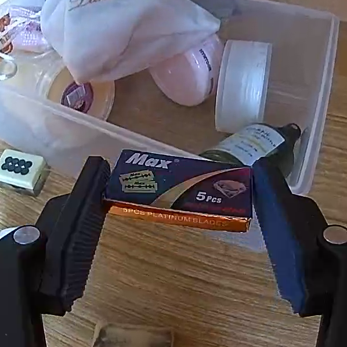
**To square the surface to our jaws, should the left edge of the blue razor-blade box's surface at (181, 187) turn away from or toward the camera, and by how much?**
Turn it 3 degrees away from the camera.

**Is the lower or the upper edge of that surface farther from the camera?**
The upper edge.

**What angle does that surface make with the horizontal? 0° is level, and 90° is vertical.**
8 degrees.

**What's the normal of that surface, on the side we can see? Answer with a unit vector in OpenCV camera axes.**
[0.04, -0.67, -0.74]

